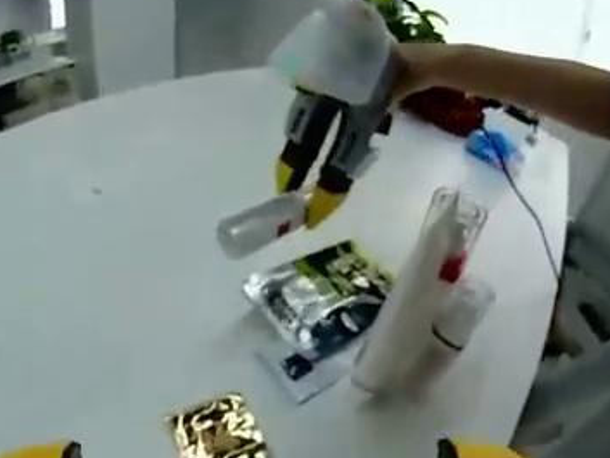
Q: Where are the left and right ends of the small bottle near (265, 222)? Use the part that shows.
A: (220, 244) and (310, 201)
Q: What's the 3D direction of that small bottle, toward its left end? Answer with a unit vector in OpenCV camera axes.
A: [-0.68, 0.36, -0.64]
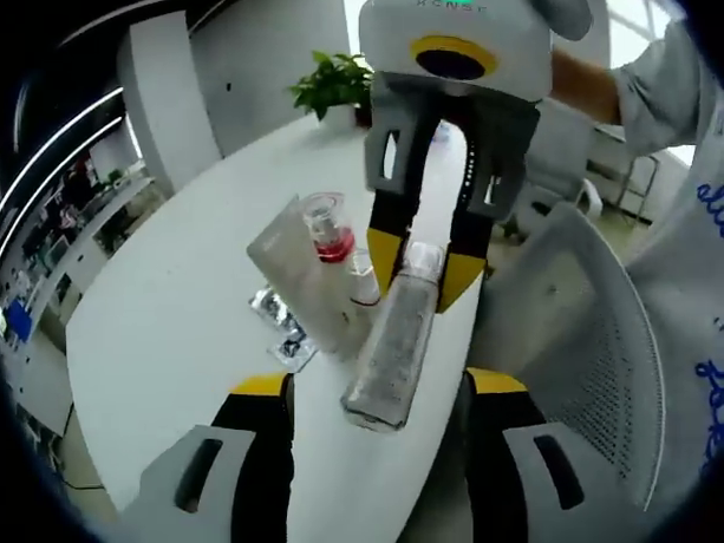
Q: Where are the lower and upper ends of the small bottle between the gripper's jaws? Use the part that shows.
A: (365, 428) and (429, 244)
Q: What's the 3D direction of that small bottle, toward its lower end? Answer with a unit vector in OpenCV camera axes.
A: [-0.36, 0.62, -0.70]
